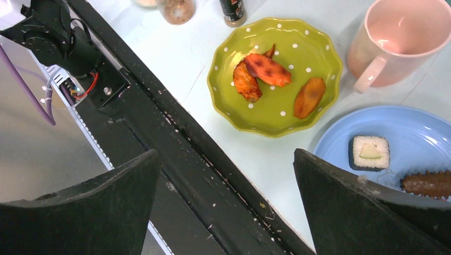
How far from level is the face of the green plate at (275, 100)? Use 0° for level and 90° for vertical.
1°

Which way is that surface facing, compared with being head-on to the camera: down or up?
Up

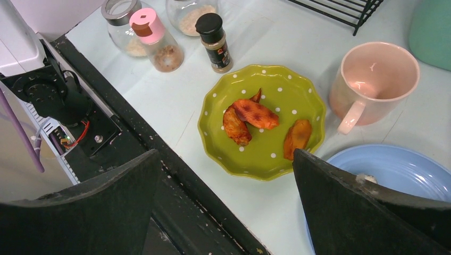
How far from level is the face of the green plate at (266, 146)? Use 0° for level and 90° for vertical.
0°

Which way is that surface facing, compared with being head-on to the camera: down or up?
Up

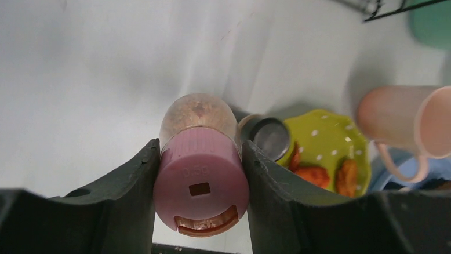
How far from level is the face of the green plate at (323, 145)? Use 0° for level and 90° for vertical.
2°

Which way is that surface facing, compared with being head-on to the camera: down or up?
Down

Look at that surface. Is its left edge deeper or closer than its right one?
Closer

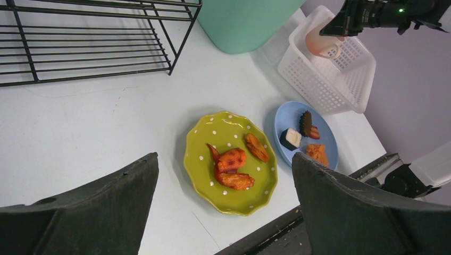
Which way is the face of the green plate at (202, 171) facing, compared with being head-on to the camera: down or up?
Up

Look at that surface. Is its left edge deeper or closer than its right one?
Closer

